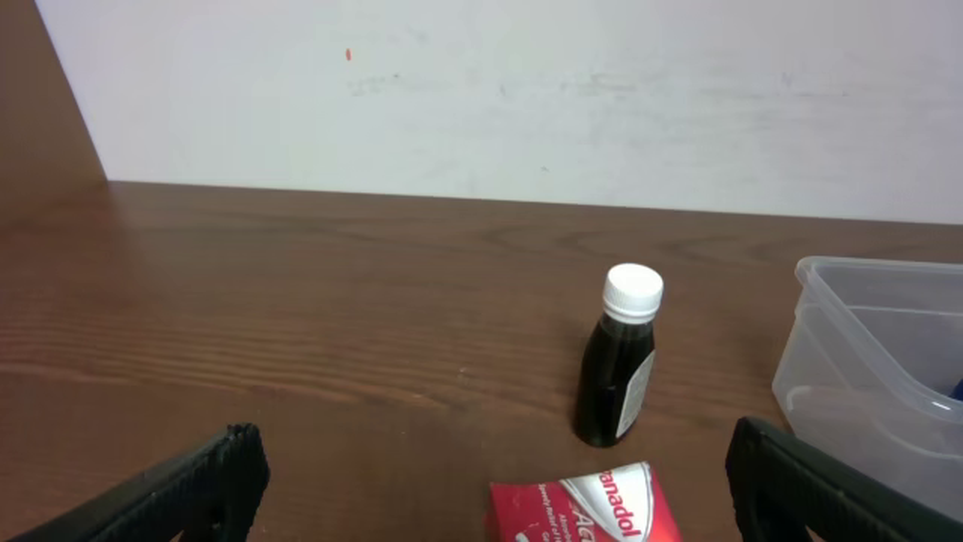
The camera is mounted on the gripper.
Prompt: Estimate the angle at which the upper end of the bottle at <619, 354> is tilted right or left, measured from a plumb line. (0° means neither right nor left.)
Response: 1° right

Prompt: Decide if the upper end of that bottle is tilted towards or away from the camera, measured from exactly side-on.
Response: towards

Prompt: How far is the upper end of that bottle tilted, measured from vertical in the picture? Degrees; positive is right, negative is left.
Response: 13

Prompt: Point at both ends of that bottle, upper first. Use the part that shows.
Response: <640, 265> and <598, 446>

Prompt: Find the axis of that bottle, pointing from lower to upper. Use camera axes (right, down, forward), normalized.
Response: x=0.07, y=-0.90, z=-0.42

